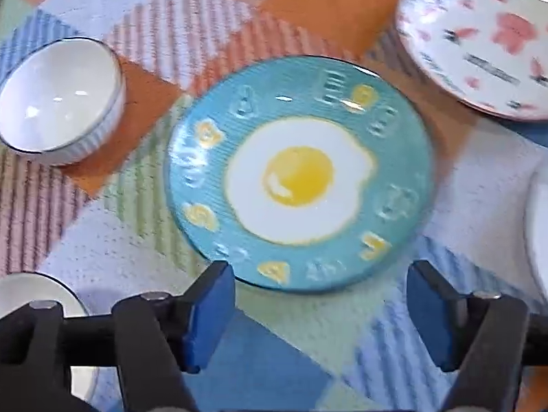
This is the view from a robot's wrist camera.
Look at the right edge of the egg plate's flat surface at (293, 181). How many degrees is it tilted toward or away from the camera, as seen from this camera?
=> 4 deg toward
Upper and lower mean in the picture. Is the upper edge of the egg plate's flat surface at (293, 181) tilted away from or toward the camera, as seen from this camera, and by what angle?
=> 28 deg away
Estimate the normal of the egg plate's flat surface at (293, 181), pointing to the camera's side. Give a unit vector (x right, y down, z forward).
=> x=-0.09, y=-0.43, z=-0.90
